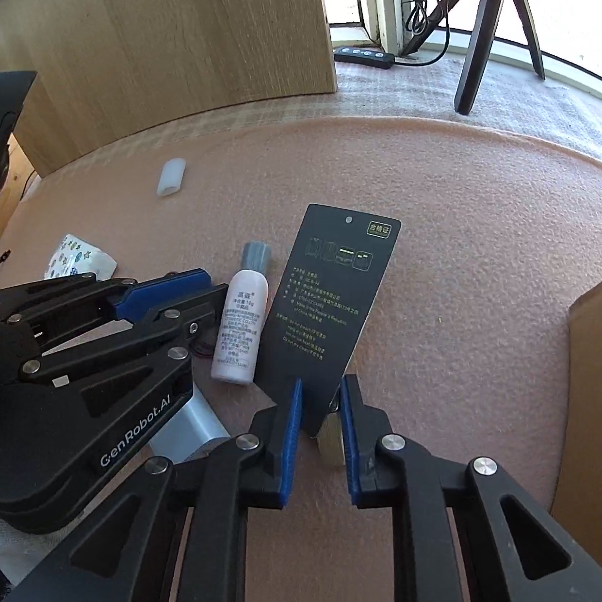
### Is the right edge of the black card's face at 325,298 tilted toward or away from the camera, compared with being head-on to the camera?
toward

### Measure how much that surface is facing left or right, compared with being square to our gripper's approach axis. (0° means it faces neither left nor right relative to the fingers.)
left by 28°

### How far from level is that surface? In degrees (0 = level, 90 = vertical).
18°

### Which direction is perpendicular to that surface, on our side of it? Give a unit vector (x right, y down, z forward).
x=-0.49, y=-0.21, z=-0.85

